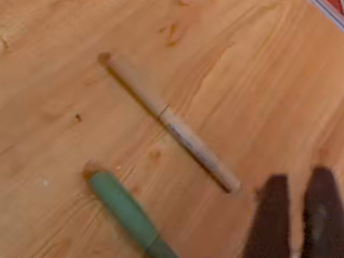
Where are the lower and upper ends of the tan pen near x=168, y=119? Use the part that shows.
x=237, y=189 and x=102, y=52
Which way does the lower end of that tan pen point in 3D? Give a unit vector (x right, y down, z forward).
x=0.74, y=0.67, z=-0.02
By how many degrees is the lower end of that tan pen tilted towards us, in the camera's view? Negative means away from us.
2
